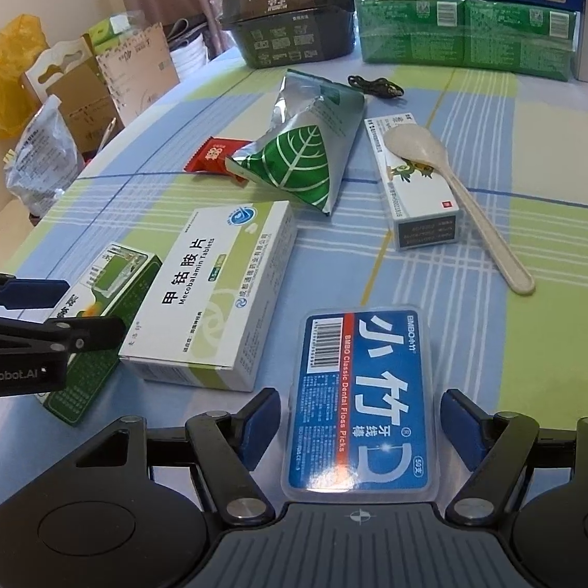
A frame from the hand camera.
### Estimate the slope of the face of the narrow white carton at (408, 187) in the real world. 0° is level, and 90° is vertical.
2°.

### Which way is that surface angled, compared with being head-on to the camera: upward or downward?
Upward.

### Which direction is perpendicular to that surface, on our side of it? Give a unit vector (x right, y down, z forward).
[-0.27, -0.59, -0.76]

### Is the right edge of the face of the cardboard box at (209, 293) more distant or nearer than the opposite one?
Nearer.

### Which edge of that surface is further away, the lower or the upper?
The upper edge.

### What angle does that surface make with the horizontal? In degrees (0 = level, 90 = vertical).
3°.

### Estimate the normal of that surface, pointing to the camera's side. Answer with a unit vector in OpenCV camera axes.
[-0.23, -0.64, -0.73]

